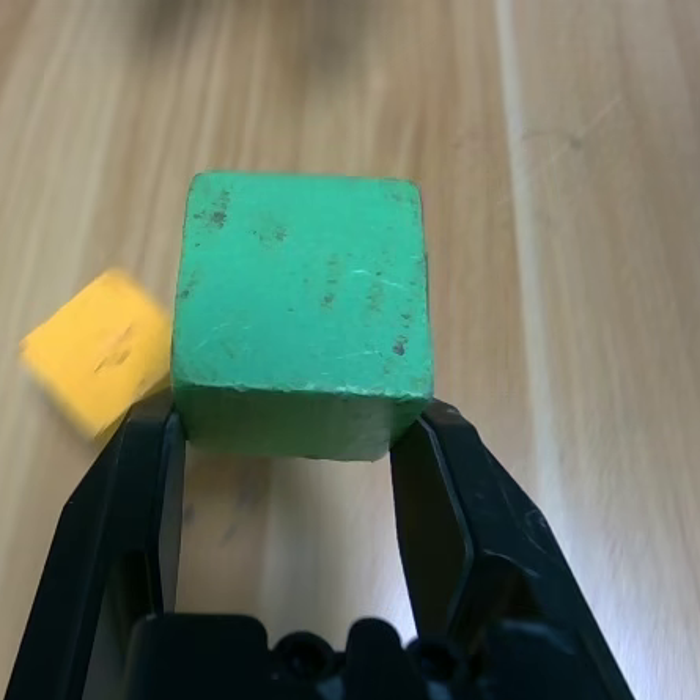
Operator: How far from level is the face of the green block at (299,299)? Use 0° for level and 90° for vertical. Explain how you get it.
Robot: Normal (right, down, forward): [0.12, -0.38, -0.92]
Up: [0.04, -0.46, -0.89]
Result: 7°
